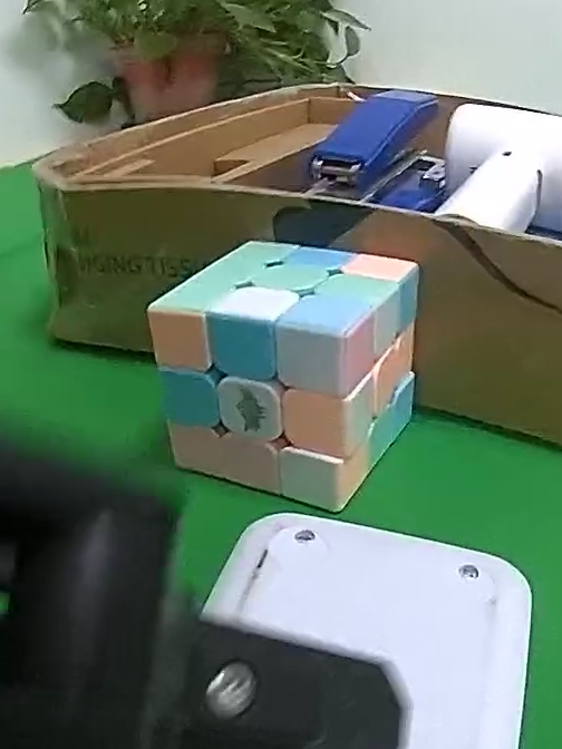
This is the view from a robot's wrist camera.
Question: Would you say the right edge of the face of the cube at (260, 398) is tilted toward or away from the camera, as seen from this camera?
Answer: toward

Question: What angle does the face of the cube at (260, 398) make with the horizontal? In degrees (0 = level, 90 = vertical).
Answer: 85°

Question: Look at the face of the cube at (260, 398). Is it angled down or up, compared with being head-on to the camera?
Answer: down

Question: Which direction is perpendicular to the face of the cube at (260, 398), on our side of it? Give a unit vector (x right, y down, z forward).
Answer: (-0.41, 0.39, -0.82)

